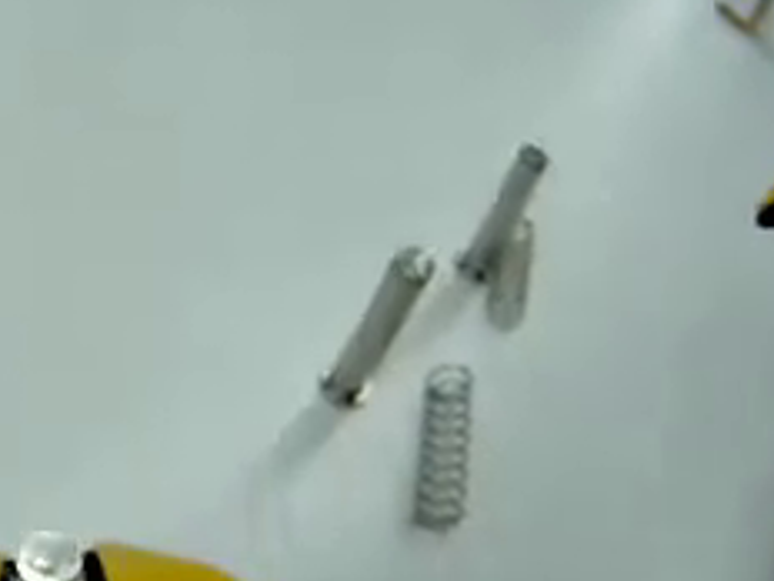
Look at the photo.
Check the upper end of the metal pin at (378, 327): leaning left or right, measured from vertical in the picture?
Right
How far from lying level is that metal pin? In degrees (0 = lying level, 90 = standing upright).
89°
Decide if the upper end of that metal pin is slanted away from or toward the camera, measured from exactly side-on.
Toward the camera
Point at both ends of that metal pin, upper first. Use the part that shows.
(421, 249) and (332, 402)
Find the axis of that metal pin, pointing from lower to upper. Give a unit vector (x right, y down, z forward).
[0.37, -0.65, -0.66]
